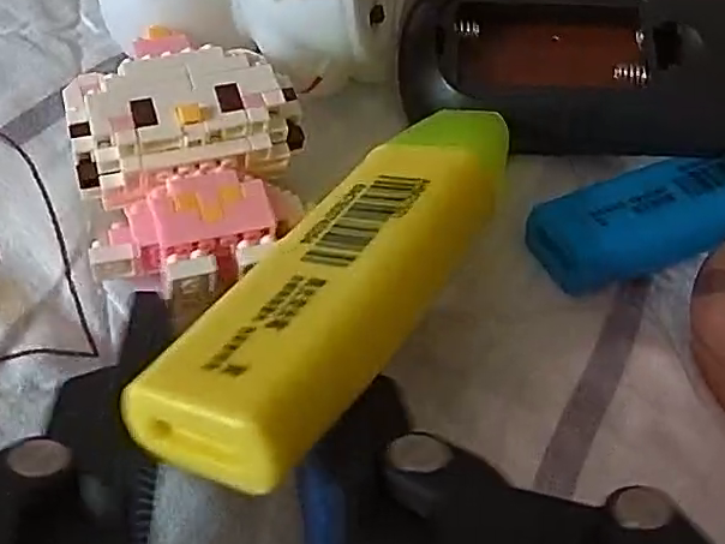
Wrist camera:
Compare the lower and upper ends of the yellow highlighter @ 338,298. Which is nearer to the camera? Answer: lower
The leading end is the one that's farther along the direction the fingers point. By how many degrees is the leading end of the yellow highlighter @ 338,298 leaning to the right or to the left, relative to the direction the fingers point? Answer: right by 40°
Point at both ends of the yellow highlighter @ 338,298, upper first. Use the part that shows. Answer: 496,112 and 169,473
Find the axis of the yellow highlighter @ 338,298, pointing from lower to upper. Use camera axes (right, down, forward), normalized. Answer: (0.49, -0.55, 0.67)
